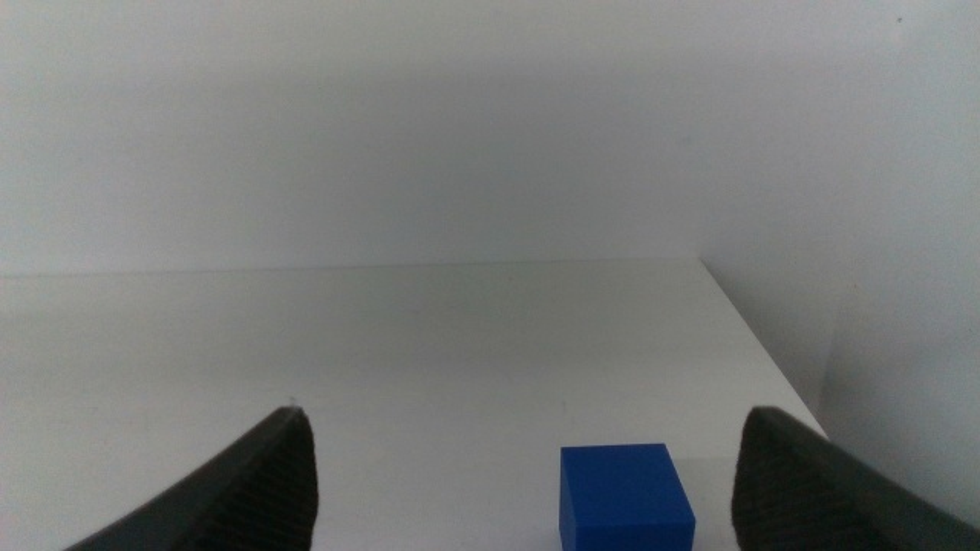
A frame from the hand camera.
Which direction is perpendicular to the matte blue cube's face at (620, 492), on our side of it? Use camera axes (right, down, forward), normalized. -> (-0.02, -0.91, -0.42)
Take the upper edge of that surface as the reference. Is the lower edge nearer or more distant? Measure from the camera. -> Nearer.
